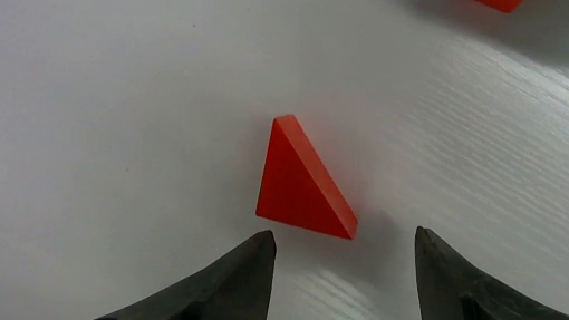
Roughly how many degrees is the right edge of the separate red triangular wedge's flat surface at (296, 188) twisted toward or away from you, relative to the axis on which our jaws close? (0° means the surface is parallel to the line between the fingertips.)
4° toward me.
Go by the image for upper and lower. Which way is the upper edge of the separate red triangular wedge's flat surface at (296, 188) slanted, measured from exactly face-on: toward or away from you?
Toward me.
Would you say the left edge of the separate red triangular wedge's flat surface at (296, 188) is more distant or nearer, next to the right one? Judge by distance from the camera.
More distant.
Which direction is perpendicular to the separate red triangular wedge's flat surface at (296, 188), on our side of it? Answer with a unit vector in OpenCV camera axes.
[-0.23, 0.16, -0.96]
